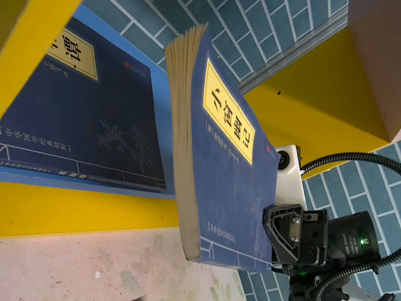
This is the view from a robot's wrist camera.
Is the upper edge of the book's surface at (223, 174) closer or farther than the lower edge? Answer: farther
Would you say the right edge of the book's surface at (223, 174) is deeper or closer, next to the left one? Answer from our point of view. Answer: deeper
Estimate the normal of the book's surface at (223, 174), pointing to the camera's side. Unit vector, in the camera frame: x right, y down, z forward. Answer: [0.86, -0.20, -0.46]
